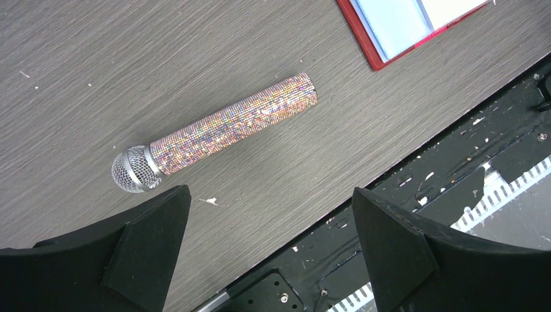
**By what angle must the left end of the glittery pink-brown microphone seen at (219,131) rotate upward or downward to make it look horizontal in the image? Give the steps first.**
Ends: left (115,182); right (313,84)
Result: Turn it up by 26 degrees.

